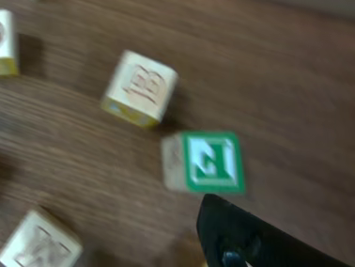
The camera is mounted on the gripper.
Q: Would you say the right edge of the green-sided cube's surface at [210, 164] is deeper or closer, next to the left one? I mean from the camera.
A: Deeper.
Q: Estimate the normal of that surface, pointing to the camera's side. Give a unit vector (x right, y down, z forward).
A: [0.32, -0.16, -0.94]
